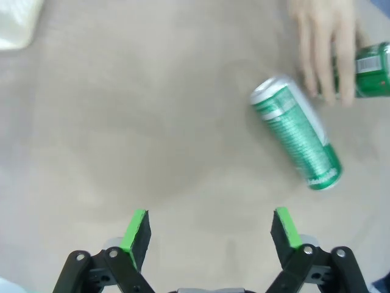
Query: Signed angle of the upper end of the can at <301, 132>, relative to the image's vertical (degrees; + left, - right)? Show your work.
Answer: Ends: upper <266, 80>; lower <331, 187>
Result: 31
